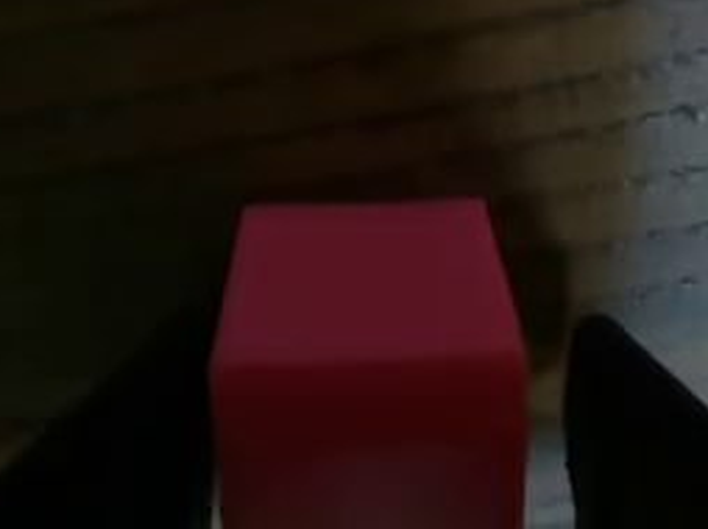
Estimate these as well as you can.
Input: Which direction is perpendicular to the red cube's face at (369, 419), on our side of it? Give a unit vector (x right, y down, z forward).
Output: x=0.04, y=0.46, z=-0.89
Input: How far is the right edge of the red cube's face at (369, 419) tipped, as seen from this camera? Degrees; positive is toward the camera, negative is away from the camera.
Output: -4
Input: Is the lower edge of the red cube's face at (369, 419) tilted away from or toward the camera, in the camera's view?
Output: away
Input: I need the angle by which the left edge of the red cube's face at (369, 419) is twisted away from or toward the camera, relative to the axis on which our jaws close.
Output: toward by 8 degrees
